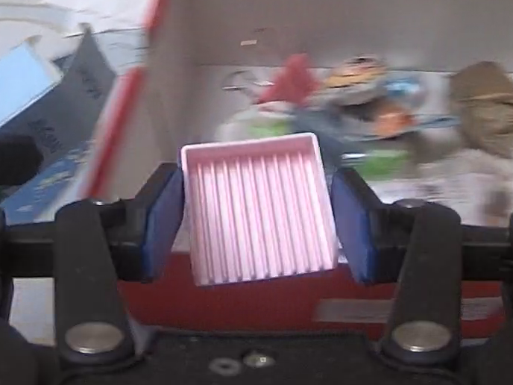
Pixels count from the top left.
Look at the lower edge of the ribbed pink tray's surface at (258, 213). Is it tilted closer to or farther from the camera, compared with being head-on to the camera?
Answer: Closer.
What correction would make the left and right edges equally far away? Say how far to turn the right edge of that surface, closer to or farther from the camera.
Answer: Turn it 3 degrees closer to the camera.
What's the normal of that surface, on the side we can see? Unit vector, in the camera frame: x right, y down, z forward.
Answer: (0.05, -0.32, -0.94)
